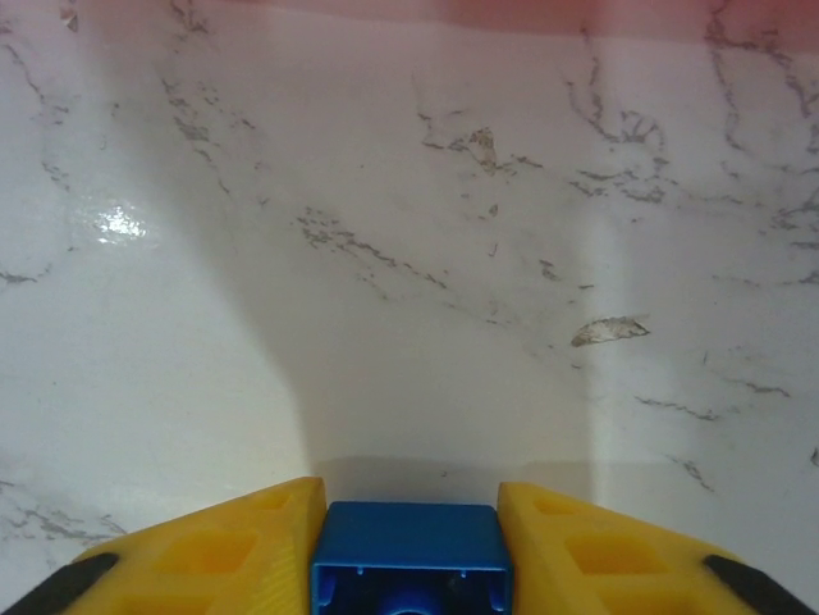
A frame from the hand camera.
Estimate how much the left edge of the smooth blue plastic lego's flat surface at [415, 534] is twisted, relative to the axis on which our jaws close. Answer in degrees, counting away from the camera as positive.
-1
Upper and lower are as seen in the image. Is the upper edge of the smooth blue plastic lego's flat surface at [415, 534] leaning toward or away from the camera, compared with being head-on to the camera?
away
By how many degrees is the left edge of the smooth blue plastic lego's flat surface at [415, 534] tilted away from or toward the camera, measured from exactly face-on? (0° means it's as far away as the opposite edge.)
3 deg toward
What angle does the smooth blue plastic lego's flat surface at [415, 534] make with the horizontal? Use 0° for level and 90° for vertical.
87 deg
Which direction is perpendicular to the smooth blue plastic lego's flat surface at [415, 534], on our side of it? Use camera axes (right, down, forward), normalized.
[0.02, -0.99, -0.14]
